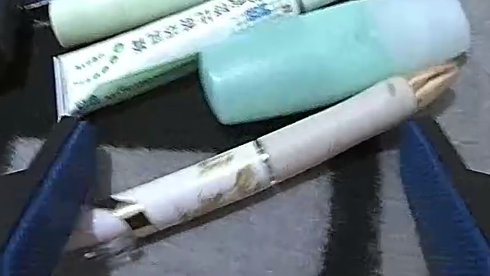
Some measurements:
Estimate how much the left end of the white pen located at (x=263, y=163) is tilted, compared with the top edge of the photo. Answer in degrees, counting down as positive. 24
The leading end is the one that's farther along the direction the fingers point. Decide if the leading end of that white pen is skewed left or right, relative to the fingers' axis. Right.
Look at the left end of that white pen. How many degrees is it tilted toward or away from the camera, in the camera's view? Toward the camera by 6°.
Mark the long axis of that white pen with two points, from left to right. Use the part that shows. (x=62, y=241) and (x=457, y=66)
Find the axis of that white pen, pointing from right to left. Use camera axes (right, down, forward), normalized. (-0.91, 0.40, -0.08)
